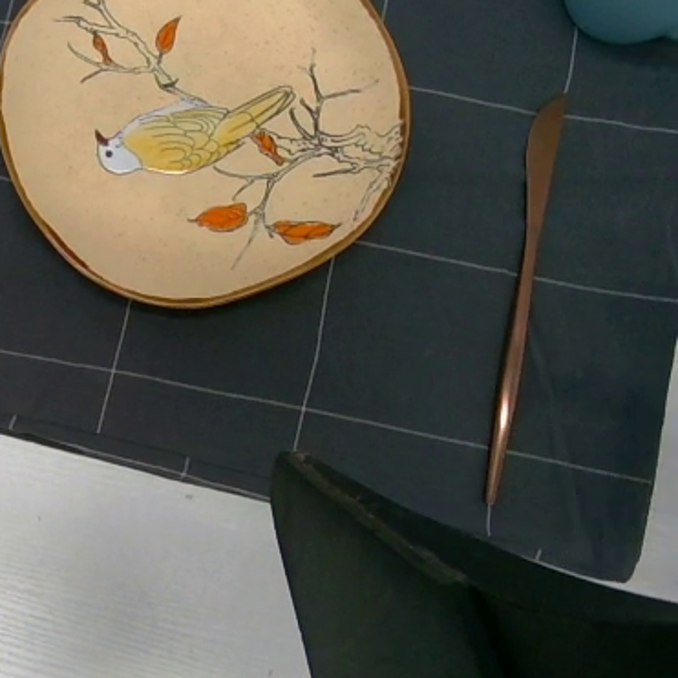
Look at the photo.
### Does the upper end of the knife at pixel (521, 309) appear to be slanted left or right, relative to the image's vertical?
Right.

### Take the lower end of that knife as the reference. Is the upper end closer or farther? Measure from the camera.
Farther.

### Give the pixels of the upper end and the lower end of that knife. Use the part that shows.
(552, 96) and (491, 505)

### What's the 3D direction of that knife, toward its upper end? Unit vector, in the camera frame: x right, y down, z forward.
(0.16, -0.96, 0.22)

